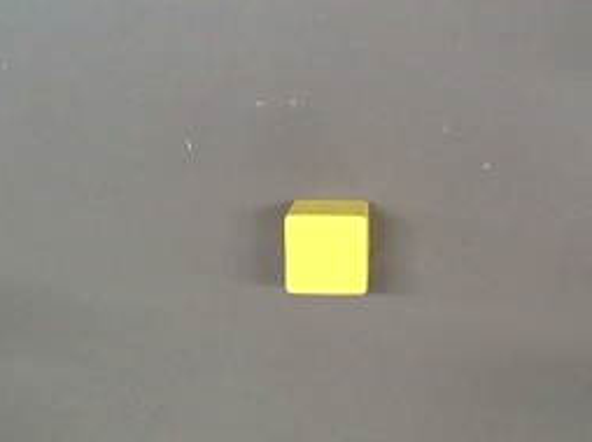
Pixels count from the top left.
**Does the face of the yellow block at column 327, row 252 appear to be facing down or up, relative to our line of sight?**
down

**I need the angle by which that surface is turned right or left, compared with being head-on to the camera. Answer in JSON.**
{"direction": "left", "degrees": 4}

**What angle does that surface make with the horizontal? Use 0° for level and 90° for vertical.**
1 deg

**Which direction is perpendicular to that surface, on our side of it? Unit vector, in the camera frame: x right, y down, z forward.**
(-0.10, 0.22, -0.97)

